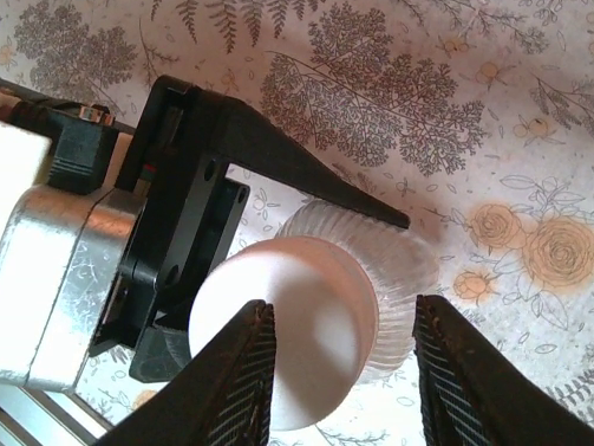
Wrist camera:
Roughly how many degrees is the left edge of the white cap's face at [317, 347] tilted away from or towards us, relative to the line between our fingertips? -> 8° away
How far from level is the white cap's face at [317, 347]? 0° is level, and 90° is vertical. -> 6°
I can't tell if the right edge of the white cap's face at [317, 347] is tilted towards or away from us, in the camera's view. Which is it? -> towards
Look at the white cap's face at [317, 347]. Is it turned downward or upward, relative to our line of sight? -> down
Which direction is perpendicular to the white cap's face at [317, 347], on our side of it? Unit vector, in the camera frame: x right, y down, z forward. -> (-0.24, 0.09, -0.97)
